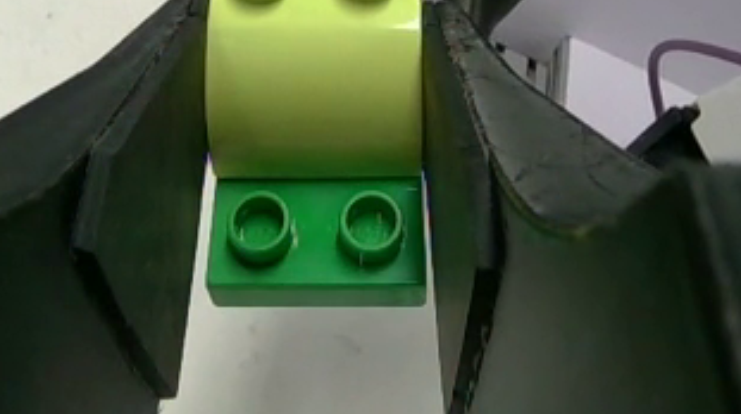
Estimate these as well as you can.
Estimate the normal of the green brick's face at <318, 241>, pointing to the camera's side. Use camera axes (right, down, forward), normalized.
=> (-0.02, -0.38, -0.92)
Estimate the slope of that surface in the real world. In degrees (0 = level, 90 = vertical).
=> 30 deg
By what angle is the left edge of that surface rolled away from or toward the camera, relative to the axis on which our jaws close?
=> 2 deg away
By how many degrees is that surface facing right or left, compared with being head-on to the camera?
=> 4 deg left
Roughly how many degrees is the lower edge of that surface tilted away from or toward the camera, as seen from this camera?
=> 20 deg toward
